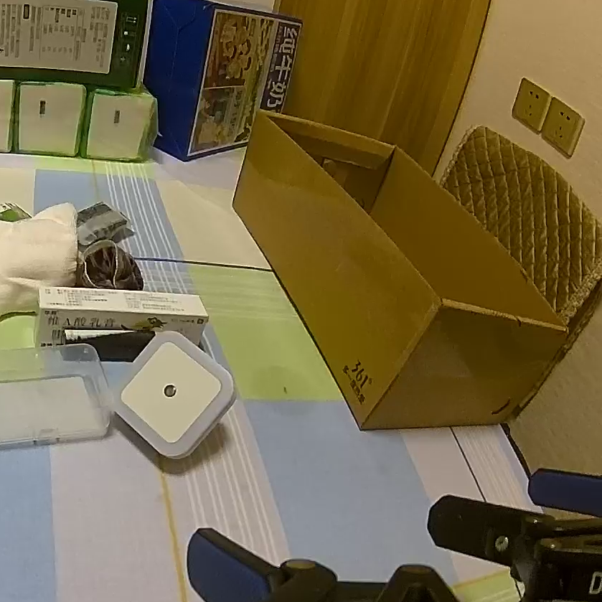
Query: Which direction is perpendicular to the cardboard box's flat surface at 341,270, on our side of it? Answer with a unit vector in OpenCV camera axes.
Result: (-0.84, -0.03, -0.54)
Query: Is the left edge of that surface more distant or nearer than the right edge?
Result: More distant.
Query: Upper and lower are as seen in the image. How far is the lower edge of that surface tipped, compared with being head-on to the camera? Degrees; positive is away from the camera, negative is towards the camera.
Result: -5
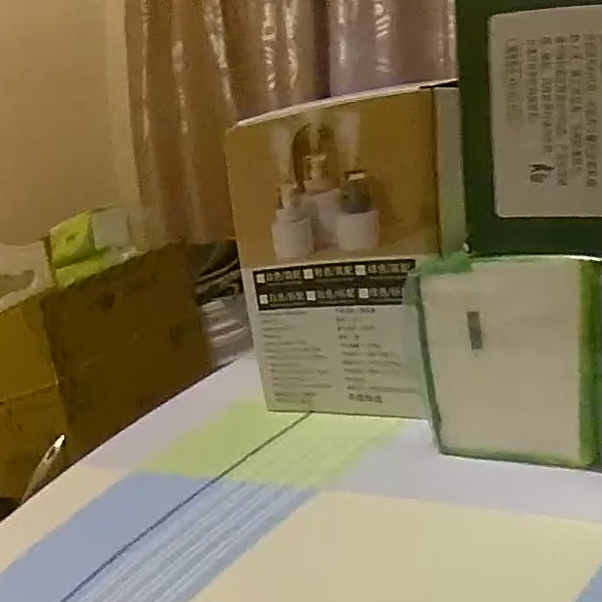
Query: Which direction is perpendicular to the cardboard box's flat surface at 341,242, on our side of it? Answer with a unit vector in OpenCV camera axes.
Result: (-0.61, 0.26, -0.75)
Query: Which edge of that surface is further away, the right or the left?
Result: Left.
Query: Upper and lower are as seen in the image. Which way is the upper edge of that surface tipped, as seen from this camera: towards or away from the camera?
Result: Towards.
